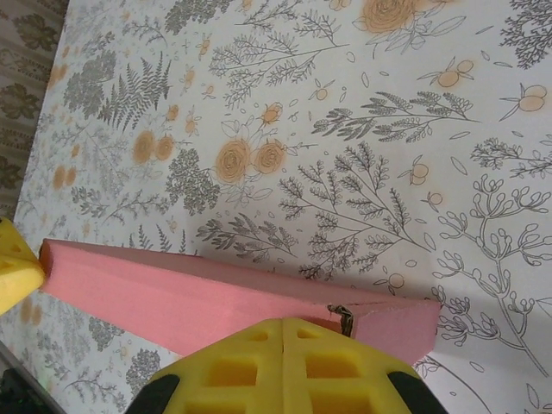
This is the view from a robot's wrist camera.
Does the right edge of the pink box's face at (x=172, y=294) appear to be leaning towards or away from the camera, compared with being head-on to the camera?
Towards the camera.
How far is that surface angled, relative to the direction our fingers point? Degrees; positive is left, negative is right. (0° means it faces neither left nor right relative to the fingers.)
37
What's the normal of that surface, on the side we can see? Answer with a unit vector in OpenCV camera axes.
(-0.56, -0.04, -0.83)
